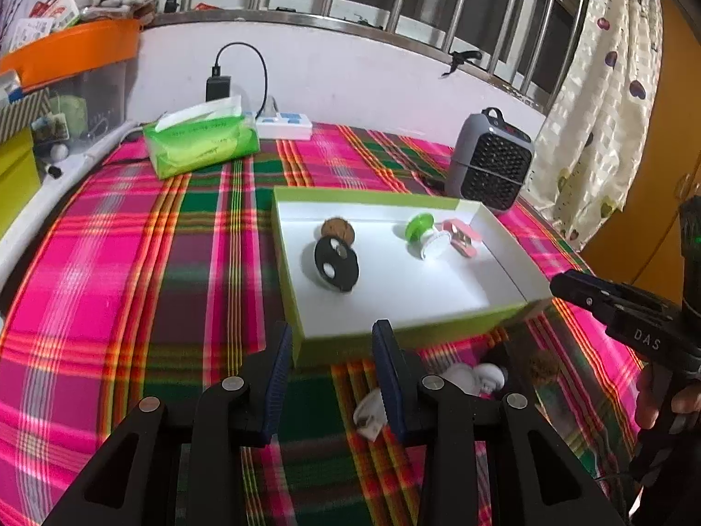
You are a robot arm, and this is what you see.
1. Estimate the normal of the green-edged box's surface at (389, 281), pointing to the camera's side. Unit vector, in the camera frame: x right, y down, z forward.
x=0.24, y=-0.70, z=-0.67
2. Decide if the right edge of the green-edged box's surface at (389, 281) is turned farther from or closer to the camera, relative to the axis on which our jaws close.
Farther from the camera
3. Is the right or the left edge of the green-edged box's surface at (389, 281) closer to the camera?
The left edge
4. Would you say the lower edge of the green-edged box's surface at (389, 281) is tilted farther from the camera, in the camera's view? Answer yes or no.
No
